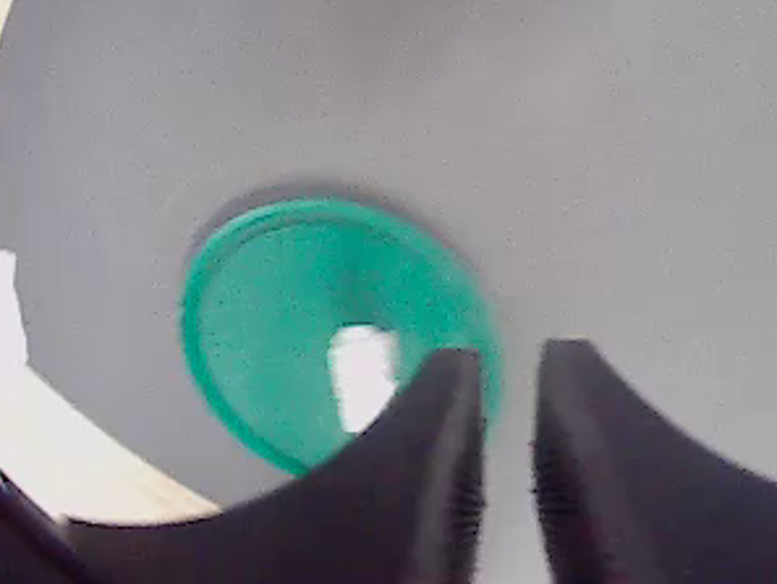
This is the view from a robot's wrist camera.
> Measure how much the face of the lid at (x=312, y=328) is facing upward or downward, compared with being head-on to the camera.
11 deg down
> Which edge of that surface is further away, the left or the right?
left
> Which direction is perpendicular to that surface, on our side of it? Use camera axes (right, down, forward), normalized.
(-0.12, 0.12, -0.99)
